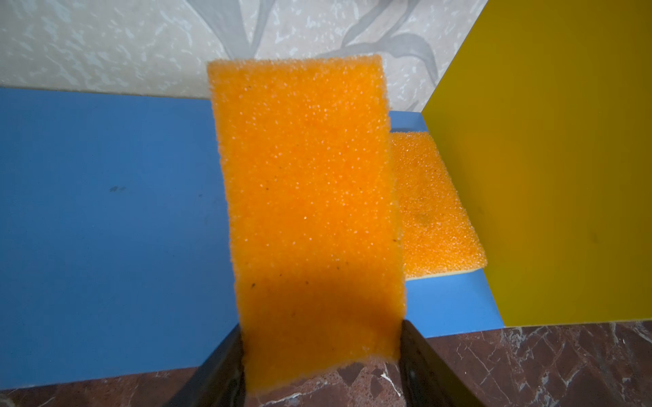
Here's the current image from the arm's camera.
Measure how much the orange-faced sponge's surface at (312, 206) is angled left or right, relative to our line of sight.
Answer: right by 3 degrees
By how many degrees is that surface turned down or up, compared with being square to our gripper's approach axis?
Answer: up by 29 degrees
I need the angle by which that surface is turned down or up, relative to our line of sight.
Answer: up by 2 degrees
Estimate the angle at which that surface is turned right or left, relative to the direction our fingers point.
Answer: right by 6 degrees
